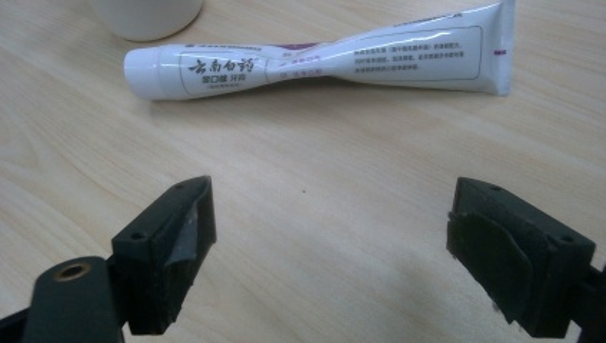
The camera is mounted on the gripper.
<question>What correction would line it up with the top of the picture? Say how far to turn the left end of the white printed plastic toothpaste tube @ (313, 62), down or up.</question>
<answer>Turn it up by 4 degrees</answer>
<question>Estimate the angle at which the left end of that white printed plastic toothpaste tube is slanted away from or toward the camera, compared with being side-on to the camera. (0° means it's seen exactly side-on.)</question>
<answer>0 degrees</answer>
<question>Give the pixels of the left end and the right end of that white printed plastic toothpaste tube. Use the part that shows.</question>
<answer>(125, 76) and (514, 48)</answer>
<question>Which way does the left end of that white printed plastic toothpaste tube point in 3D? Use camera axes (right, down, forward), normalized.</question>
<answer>[-1.00, 0.05, 0.05]</answer>
